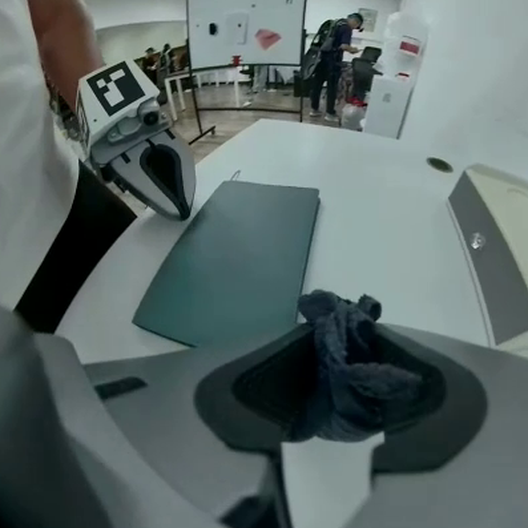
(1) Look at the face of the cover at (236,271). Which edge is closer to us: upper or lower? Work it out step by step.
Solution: Normal (right, down, forward): [-0.17, -0.56, -0.81]
Result: lower
